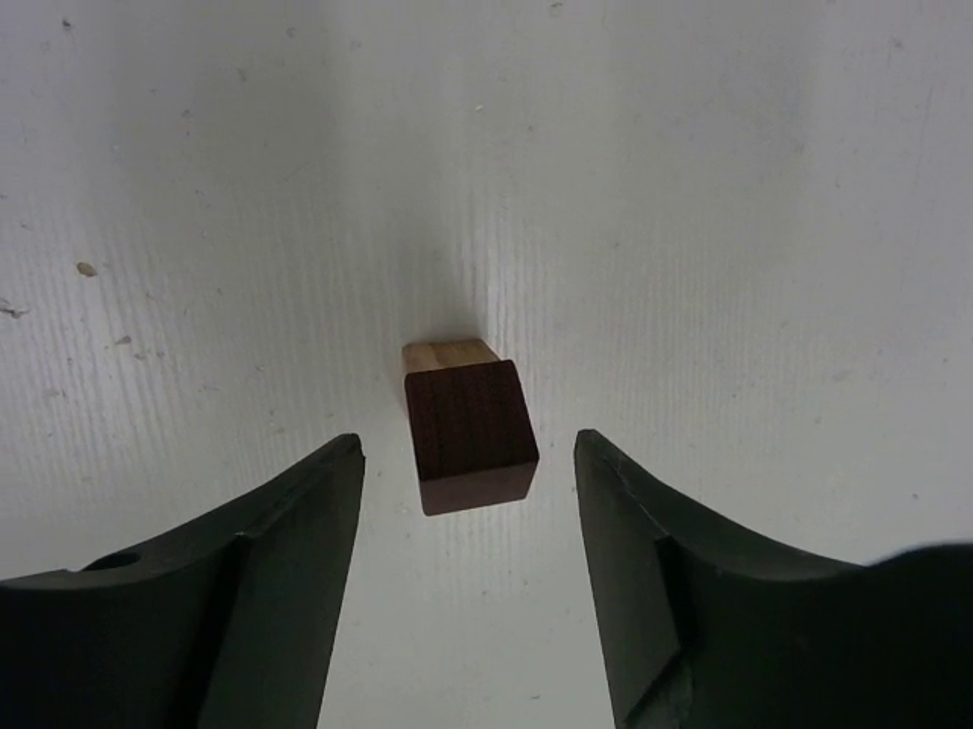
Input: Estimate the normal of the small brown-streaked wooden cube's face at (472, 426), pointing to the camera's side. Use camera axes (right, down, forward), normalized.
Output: [0.06, -0.51, -0.86]
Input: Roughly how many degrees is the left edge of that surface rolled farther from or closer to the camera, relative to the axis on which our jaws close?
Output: closer by 4 degrees
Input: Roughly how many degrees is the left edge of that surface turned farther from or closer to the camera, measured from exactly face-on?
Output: closer by 2 degrees
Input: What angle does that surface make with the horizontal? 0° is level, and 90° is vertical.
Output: 45 degrees
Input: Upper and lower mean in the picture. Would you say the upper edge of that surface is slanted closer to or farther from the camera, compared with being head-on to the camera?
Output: farther
